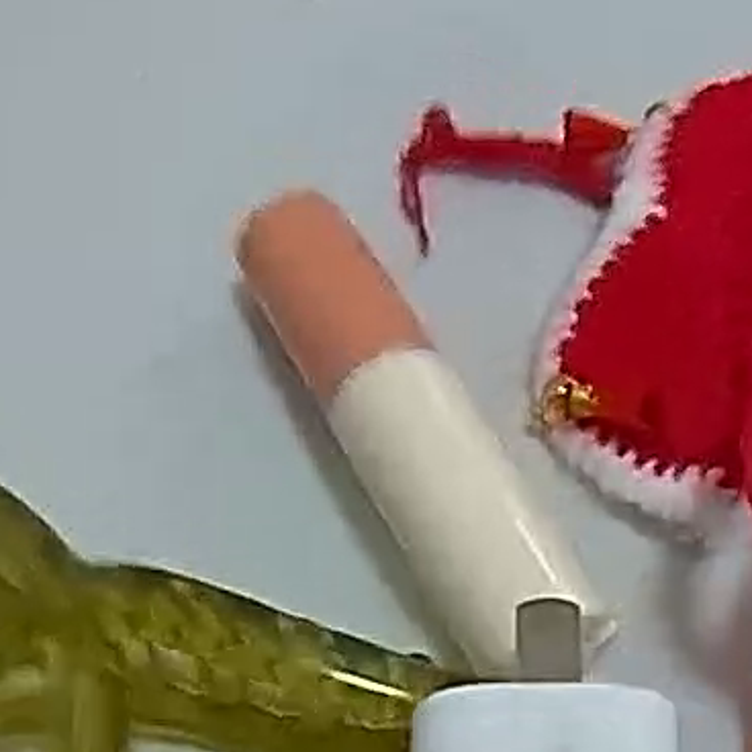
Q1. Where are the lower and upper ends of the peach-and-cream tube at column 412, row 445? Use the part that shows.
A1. column 558, row 687 and column 267, row 204

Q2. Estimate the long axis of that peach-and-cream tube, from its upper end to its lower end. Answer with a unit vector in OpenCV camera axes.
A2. (0.42, 0.69, -0.59)

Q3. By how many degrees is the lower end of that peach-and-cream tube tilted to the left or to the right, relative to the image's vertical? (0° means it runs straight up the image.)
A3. 31 degrees to the right.

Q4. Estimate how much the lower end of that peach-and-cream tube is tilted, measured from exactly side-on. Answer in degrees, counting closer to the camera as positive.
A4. 34

